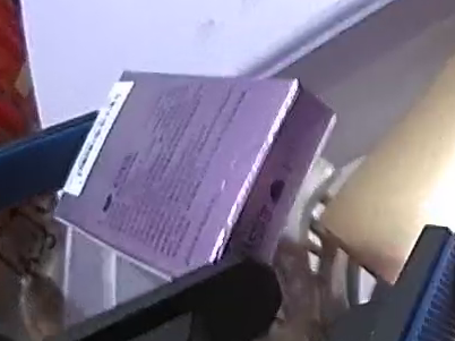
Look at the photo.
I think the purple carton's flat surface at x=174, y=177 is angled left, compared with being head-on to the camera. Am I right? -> Yep.
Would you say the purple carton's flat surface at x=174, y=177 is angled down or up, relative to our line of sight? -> Up.
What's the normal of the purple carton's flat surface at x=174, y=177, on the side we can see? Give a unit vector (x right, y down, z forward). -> [-0.70, -0.44, -0.56]
